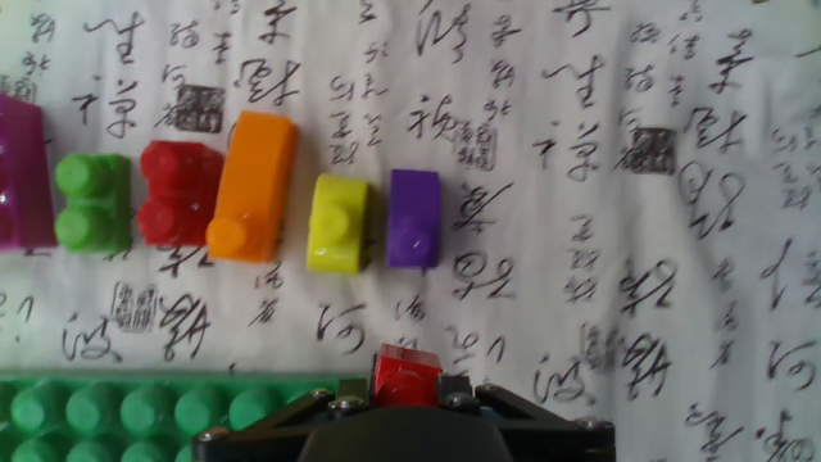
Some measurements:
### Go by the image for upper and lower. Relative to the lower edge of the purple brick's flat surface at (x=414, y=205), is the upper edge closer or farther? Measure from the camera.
farther

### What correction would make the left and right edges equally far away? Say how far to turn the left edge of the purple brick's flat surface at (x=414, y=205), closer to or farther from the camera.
0°

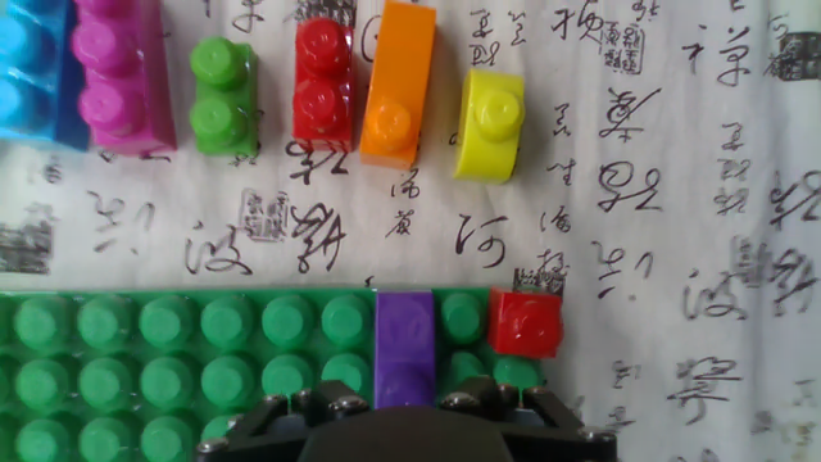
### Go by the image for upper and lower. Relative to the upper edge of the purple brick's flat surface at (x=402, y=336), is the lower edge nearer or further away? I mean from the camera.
nearer

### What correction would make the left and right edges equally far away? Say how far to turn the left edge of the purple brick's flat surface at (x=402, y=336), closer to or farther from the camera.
0°

